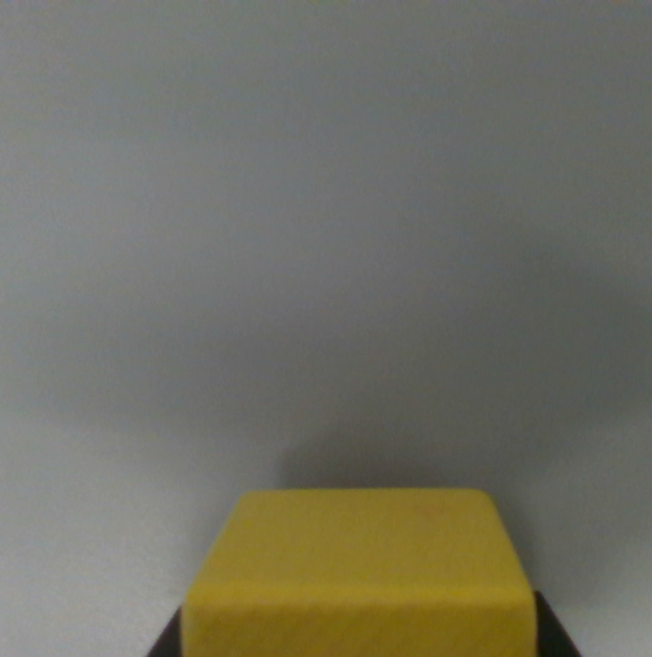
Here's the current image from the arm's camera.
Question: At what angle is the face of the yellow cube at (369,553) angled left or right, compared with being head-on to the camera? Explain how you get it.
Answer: Normal (right, down, forward): (0.01, -0.99, -0.13)
Result: 3 degrees right

